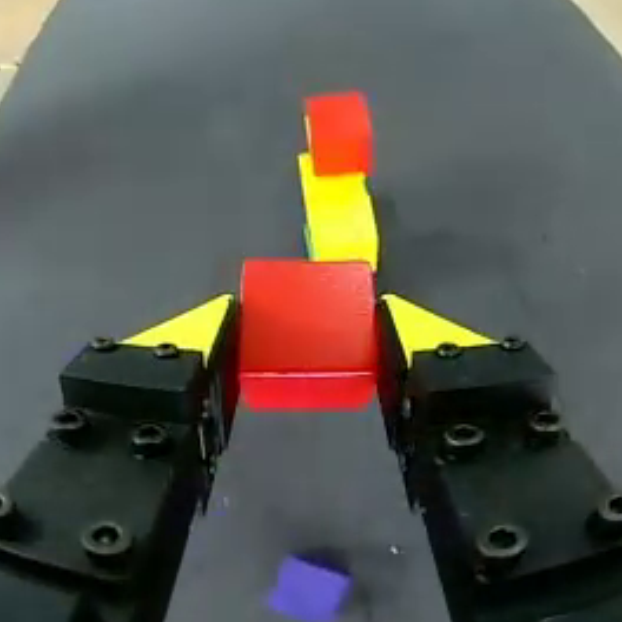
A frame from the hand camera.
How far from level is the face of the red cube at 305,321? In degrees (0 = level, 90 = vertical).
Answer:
4 degrees.
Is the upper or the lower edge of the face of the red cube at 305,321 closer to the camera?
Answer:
The lower edge.
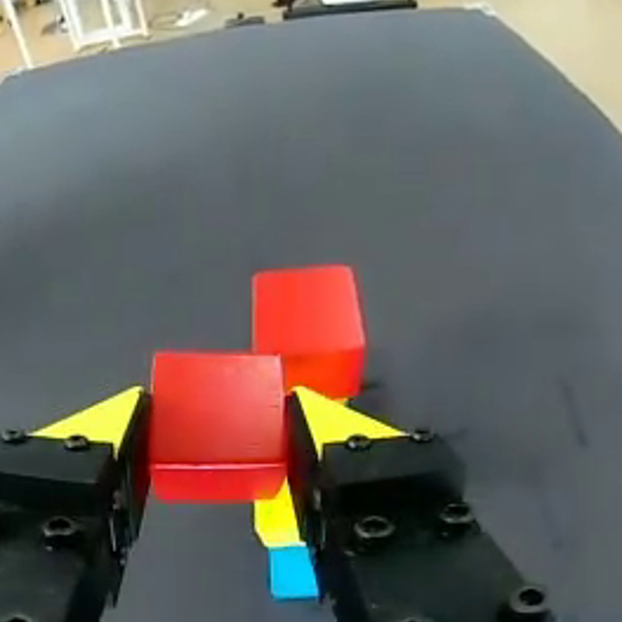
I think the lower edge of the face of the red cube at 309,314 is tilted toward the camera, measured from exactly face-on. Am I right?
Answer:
Yes.
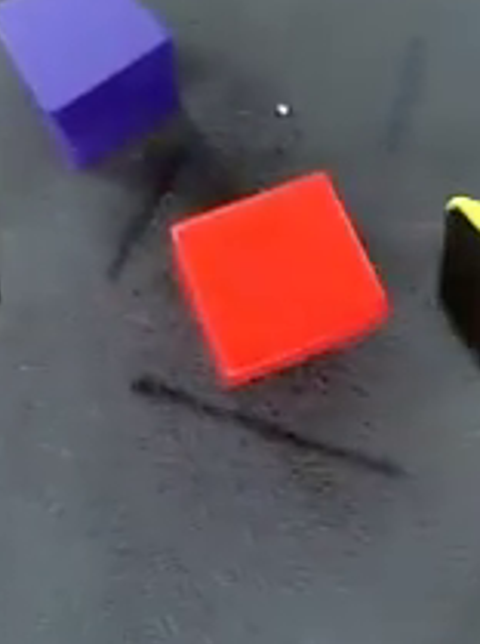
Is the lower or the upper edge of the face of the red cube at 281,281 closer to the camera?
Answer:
The lower edge.
